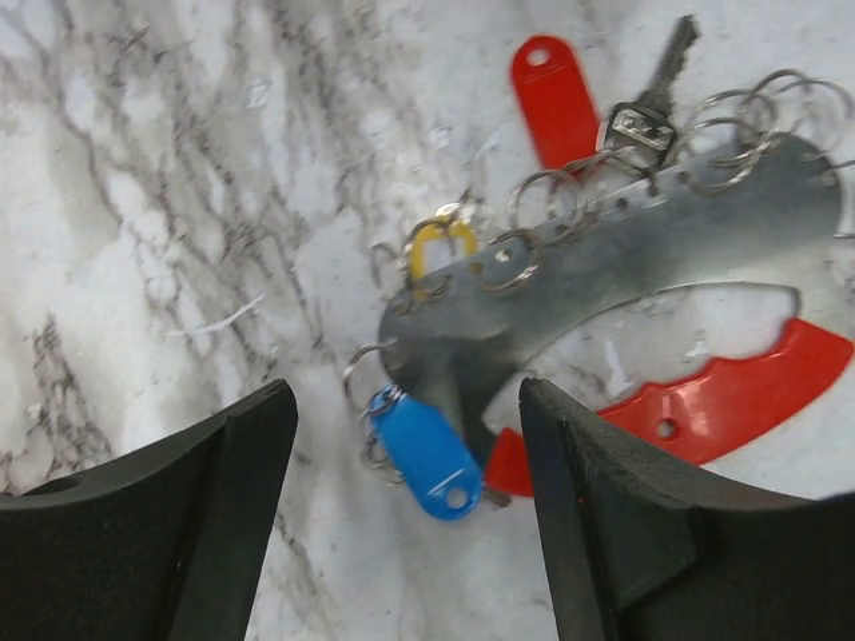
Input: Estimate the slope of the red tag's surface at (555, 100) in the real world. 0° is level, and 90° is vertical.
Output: 0 degrees
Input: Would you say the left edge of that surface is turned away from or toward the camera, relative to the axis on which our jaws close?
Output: away
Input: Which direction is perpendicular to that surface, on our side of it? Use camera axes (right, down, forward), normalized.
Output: x=-0.16, y=-0.02, z=-0.99
